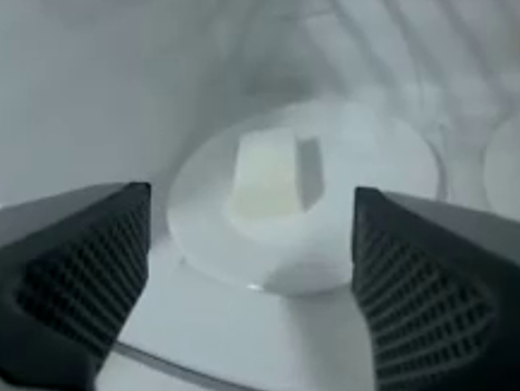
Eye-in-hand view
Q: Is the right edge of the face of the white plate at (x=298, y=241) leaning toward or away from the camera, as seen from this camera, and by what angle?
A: 12 deg toward the camera
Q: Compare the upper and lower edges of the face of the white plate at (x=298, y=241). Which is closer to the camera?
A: the lower edge
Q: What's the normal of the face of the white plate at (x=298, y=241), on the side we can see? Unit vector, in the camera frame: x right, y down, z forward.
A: [-0.22, -0.71, -0.67]
